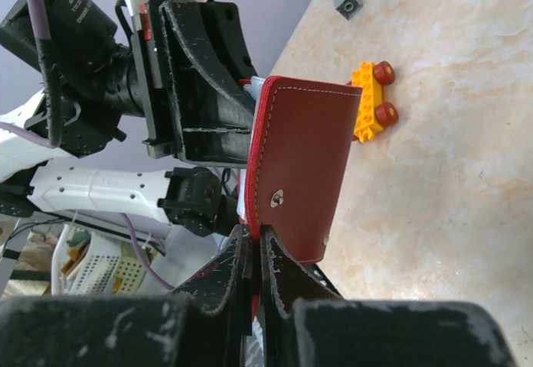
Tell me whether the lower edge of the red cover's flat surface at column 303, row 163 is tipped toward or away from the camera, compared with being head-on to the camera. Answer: Away from the camera.
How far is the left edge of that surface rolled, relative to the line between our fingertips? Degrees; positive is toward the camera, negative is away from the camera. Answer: 34
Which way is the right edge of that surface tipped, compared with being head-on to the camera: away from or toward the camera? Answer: Away from the camera.
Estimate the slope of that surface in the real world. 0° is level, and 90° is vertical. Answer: 81 deg.
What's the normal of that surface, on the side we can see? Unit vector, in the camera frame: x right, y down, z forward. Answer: [0.57, 0.31, -0.76]
